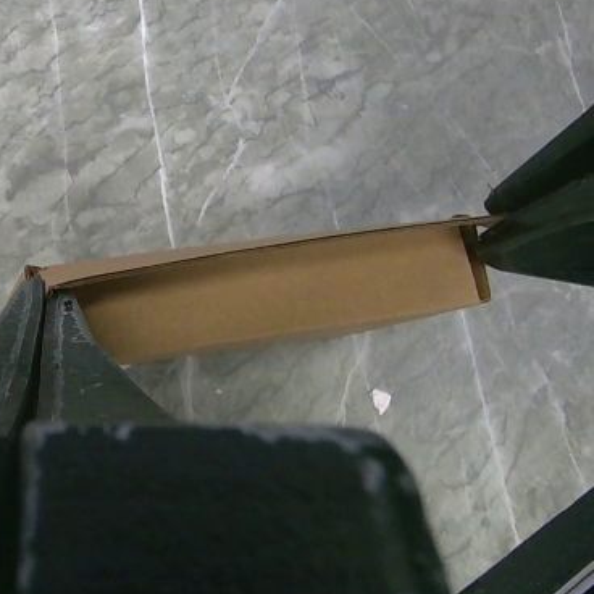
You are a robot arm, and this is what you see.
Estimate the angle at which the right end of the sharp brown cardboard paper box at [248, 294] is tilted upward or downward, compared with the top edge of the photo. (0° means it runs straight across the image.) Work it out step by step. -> Ends: right [502, 263]; left [31, 321]
Result: 7 deg upward.
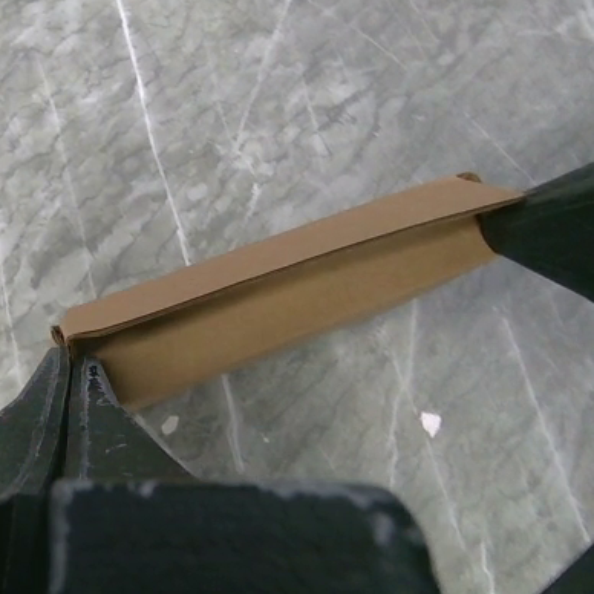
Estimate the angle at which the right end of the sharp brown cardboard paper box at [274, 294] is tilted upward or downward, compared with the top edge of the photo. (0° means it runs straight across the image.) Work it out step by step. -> Ends: right [522, 196]; left [67, 375]
Result: 21 deg upward.
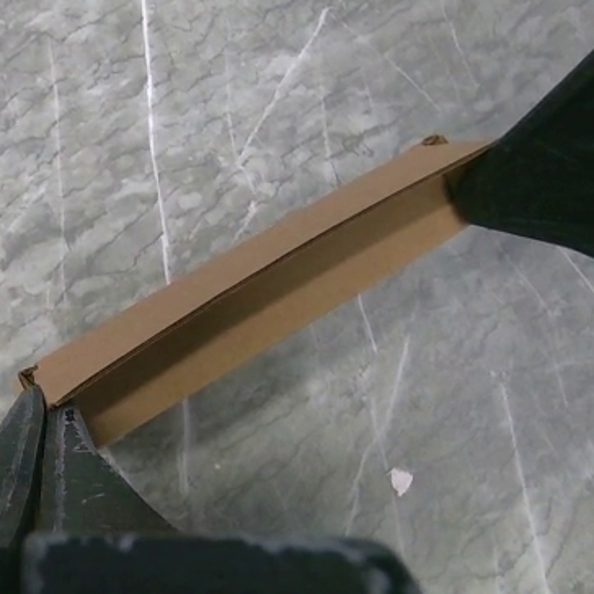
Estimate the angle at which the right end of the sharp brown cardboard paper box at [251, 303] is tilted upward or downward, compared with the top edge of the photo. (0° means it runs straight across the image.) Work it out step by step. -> Ends: right [494, 156]; left [48, 425]
Result: 31 deg upward.
